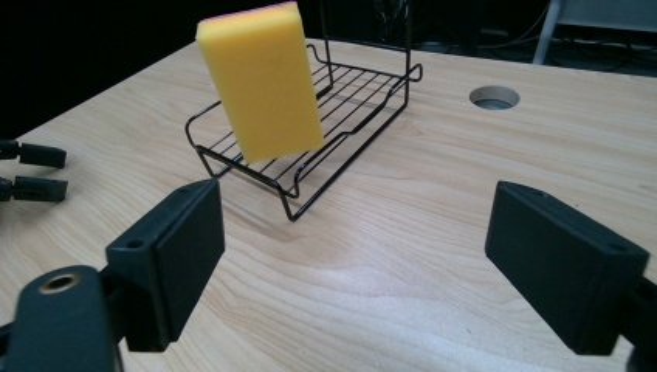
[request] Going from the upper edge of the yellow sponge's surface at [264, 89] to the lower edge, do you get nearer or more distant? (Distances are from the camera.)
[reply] more distant
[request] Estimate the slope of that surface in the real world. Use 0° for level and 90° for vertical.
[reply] 88°
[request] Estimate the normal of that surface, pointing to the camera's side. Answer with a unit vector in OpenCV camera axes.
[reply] x=0.16, y=0.65, z=-0.74
